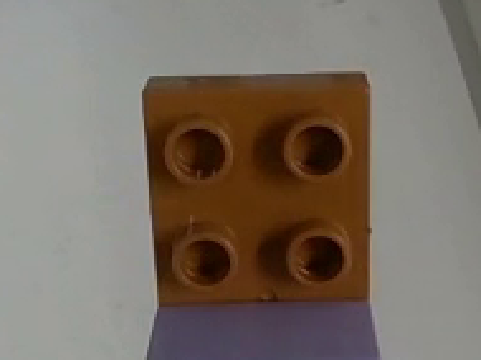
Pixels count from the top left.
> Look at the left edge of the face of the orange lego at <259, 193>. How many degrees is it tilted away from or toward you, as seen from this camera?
3 degrees away.
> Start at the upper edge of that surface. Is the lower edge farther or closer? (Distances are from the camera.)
Farther.
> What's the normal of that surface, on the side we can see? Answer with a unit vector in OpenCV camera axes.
(-0.07, 0.21, -0.98)
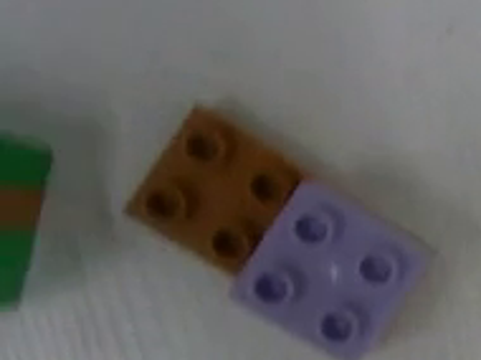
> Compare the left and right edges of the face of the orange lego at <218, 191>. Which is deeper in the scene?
Left.
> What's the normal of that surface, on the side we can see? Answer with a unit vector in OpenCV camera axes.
(-0.29, -0.08, -0.95)
